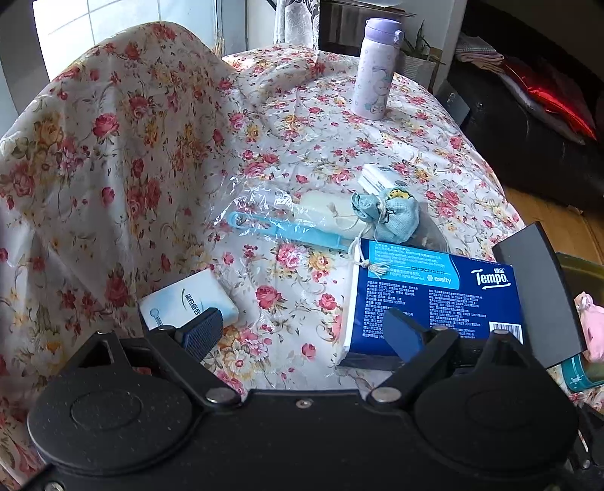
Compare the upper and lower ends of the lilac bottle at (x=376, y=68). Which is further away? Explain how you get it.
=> Ends: lower (x=367, y=118); upper (x=384, y=18)
Axis, upper to lower (right, down, forward): [-0.04, 0.61, 0.79]
Result: The lower end
